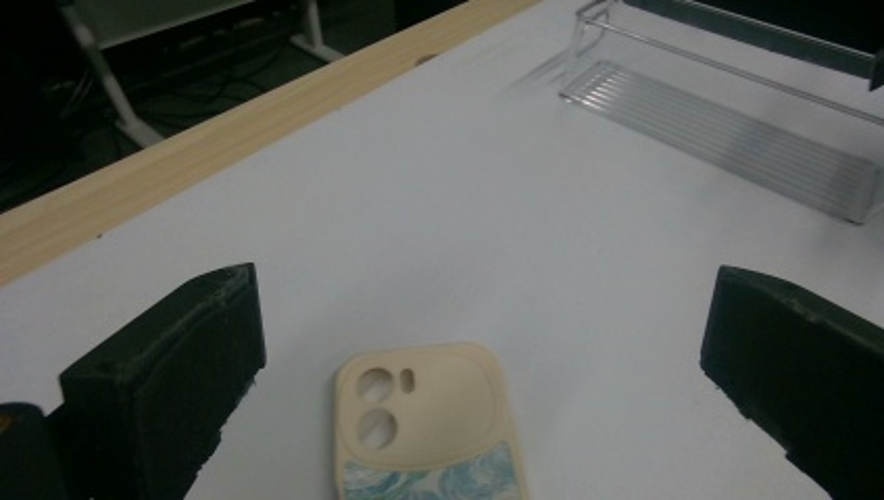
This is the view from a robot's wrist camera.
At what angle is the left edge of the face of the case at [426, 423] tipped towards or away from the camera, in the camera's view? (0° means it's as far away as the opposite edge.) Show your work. Normal (right, down, forward): (0.07, -0.64, -0.76)
Result: Towards the camera by 2 deg.
